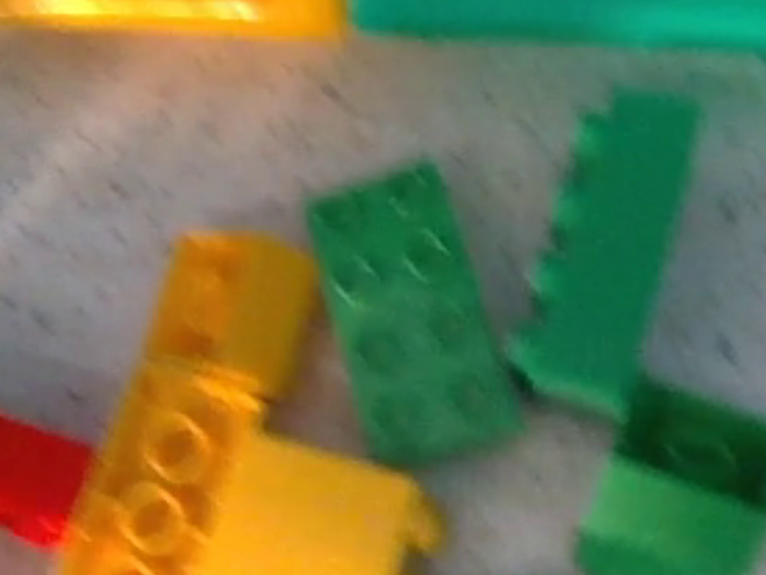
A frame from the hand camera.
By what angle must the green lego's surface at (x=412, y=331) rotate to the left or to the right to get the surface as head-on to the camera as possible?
Turn it 7° to the right
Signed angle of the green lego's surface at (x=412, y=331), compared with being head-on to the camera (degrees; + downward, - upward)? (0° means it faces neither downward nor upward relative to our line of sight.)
-13
